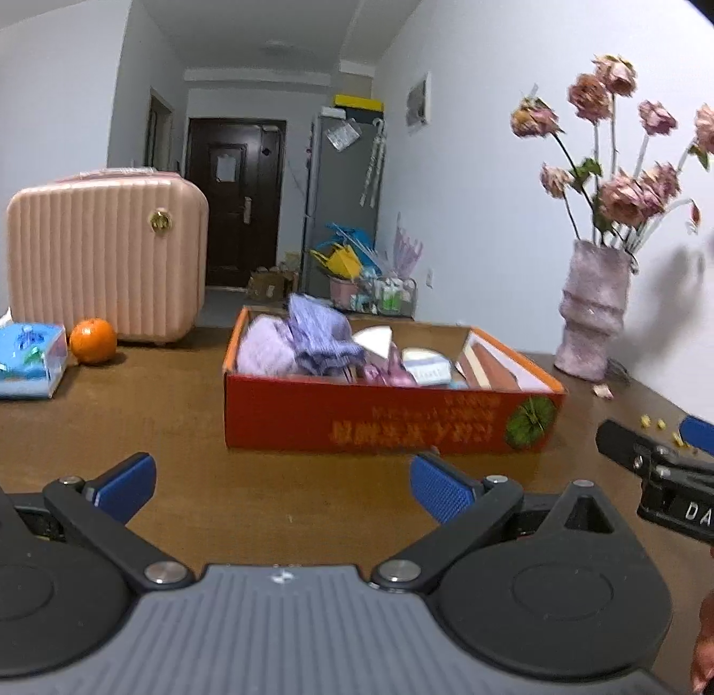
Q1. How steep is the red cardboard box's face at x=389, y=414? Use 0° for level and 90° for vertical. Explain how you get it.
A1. Normal (right, down, forward): x=0.18, y=0.37, z=-0.91
Up: x=0.13, y=-0.94, z=-0.31
Result: 87 degrees.

